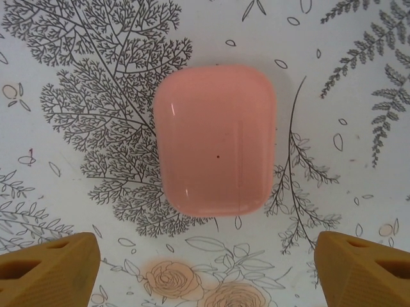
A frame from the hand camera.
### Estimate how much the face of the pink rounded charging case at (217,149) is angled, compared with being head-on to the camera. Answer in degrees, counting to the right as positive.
2

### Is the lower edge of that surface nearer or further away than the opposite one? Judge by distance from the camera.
further away

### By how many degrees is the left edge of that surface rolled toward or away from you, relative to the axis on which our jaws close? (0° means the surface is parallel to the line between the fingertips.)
0 degrees

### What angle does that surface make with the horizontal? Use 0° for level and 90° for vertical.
5 degrees

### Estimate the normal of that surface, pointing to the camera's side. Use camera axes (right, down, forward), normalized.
[-0.01, 0.28, -0.96]

